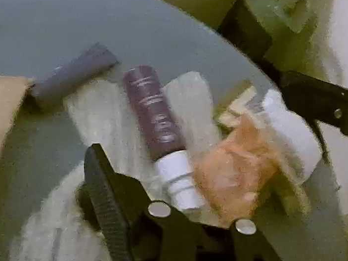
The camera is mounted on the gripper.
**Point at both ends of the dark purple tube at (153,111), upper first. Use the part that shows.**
(136,67) and (169,155)

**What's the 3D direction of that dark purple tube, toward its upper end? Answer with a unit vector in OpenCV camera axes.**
(-0.34, -0.83, 0.43)

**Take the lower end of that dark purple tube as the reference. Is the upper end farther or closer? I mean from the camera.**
farther

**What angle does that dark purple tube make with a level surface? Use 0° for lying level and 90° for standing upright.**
3 degrees

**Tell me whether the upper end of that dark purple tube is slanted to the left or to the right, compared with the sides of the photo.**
to the left

